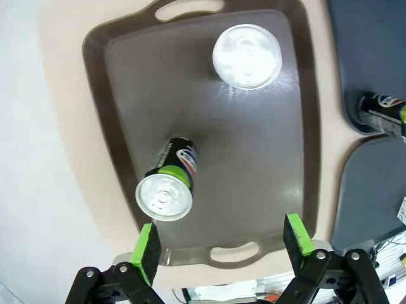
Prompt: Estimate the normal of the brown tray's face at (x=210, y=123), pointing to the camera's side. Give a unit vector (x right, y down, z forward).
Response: [0.00, 0.35, -0.94]

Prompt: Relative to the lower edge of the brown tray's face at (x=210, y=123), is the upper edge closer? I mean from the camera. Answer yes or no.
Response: yes

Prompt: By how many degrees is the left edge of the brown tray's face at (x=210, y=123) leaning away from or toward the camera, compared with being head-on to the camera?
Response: 2 degrees toward

